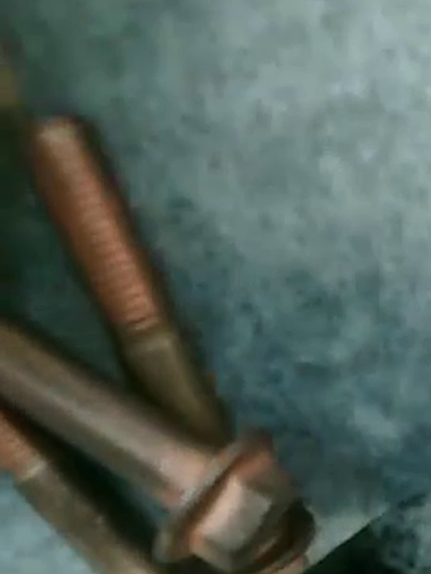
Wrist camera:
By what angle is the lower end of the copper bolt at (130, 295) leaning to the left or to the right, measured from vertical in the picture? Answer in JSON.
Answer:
{"direction": "right", "degrees": 27}
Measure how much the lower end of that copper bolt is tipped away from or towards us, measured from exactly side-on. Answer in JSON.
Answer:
{"direction": "away", "degrees": 6}
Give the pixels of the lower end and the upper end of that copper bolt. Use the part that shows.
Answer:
(209, 449) and (42, 121)
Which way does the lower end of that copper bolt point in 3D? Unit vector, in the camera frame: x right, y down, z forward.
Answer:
(0.38, 0.92, 0.12)
